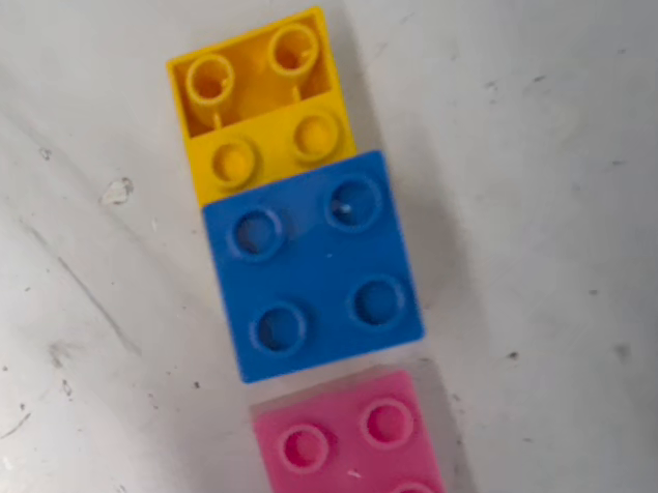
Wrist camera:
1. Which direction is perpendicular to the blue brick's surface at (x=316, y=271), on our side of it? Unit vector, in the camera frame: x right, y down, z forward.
[0.14, -0.11, -0.98]
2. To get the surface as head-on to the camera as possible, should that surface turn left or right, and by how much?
turn it left by 7 degrees
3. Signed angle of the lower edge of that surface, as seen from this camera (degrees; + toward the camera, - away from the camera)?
5
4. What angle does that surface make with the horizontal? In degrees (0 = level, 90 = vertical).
1 degree
